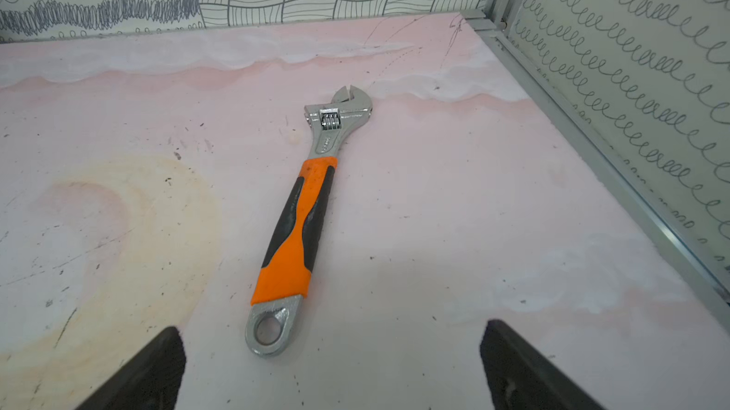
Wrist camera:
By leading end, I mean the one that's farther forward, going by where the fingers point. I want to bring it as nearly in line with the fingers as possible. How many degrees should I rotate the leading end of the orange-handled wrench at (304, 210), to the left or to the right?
Turn it 13° to the left.
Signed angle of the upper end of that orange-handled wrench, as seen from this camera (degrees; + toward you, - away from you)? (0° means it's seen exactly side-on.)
-38
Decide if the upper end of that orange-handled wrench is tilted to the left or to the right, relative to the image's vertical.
To the right.
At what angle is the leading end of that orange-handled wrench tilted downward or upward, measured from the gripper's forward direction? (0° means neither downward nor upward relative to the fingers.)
21° upward.
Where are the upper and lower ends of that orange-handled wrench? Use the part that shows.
(345, 82) and (258, 354)
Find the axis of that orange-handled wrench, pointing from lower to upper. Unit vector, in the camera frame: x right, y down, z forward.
[0.15, -0.80, 0.58]
